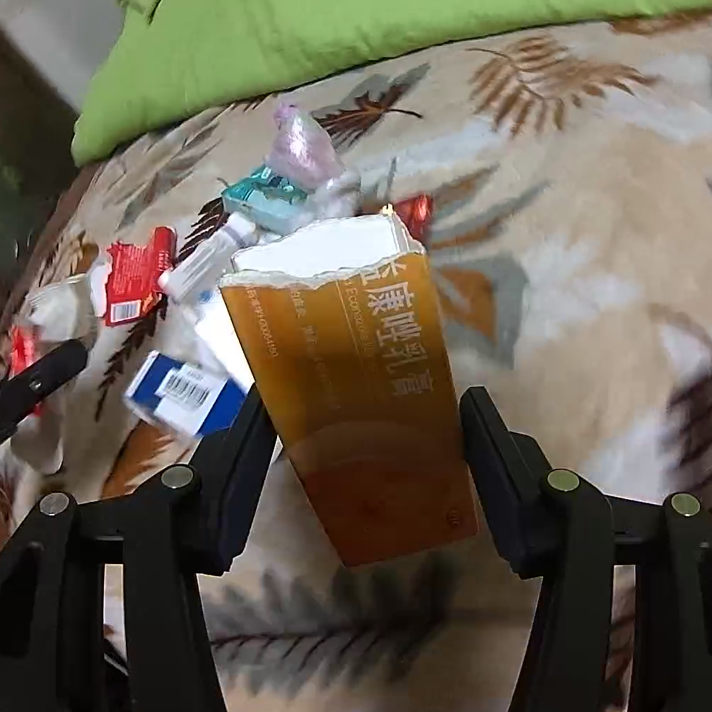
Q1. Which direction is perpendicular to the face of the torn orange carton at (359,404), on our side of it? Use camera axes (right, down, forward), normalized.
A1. x=0.02, y=0.44, z=-0.90

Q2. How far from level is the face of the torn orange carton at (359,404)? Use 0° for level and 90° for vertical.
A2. 59°.

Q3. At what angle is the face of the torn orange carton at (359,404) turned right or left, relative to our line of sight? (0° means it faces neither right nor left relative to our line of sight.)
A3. 2° right.

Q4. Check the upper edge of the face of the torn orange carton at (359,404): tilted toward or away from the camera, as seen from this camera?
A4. Toward the camera.

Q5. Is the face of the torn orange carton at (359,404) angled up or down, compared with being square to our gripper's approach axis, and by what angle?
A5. 1° down.

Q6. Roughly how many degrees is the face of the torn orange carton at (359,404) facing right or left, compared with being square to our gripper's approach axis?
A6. 3° right.

